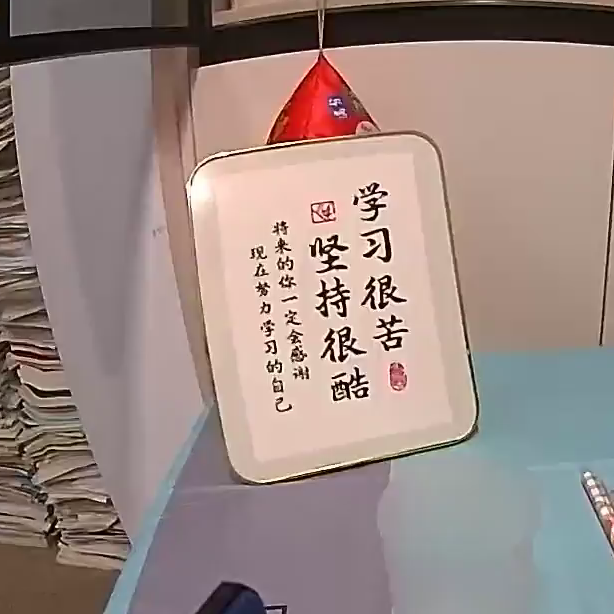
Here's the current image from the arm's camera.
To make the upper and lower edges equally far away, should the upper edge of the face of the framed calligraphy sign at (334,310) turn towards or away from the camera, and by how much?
turn it towards the camera by 5 degrees

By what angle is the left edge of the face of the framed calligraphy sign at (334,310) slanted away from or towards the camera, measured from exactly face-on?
towards by 4 degrees

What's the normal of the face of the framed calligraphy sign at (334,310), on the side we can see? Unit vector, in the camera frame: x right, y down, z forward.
(0.03, -0.09, -1.00)

